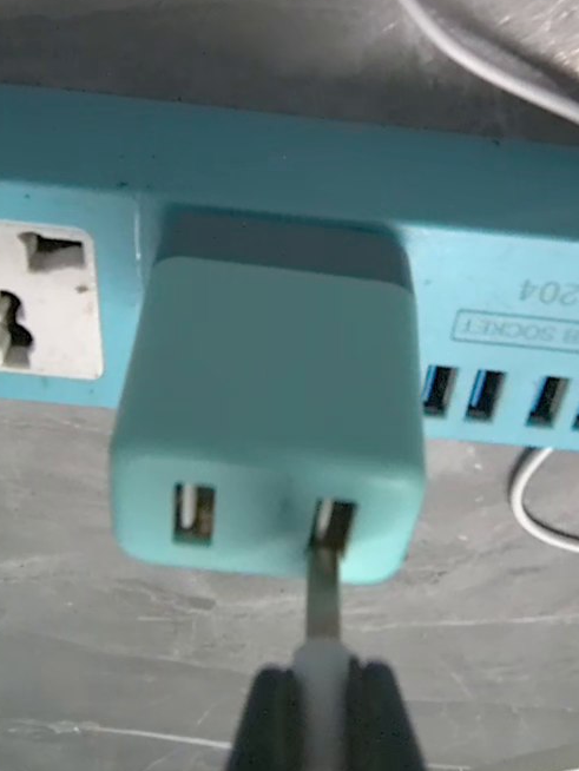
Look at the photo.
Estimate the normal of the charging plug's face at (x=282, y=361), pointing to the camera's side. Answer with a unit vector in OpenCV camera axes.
(0.10, -0.62, -0.78)
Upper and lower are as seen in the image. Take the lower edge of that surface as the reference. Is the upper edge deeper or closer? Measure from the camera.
Deeper
